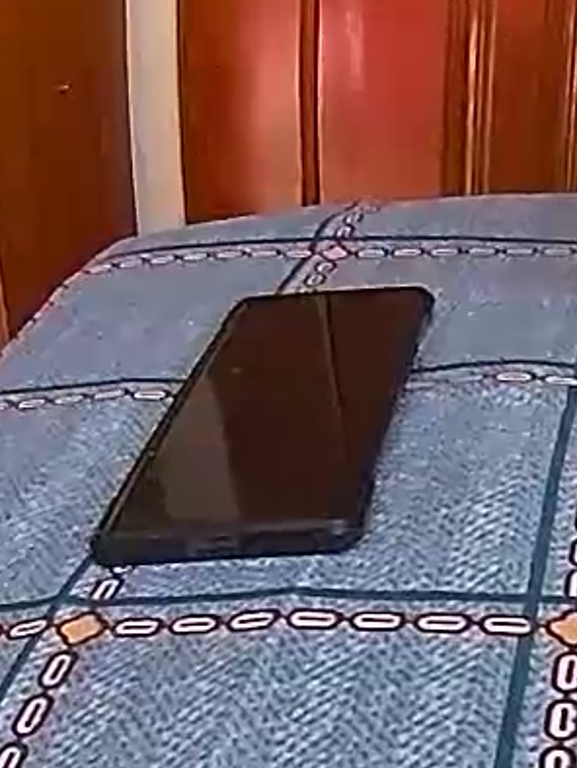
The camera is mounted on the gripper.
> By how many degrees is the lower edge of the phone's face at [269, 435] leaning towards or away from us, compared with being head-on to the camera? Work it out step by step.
Normal (right, down, forward): x=-0.12, y=-0.90, z=-0.43
Result: 62 deg towards
